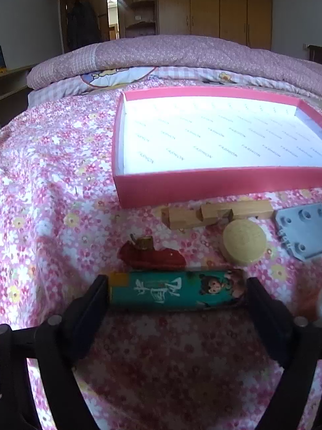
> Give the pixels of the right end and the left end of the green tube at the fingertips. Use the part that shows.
(245, 287) and (108, 289)
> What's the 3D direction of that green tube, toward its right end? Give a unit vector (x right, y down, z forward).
x=1.00, y=-0.01, z=-0.05
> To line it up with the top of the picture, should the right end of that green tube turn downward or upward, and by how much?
Turn it 1° down
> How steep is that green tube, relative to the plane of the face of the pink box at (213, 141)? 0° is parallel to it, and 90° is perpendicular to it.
0°
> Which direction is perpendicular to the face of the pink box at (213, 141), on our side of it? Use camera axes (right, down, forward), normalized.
x=-0.04, y=-0.59, z=-0.81
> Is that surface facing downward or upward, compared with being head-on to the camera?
Up
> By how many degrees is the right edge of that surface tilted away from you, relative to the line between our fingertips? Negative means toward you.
0
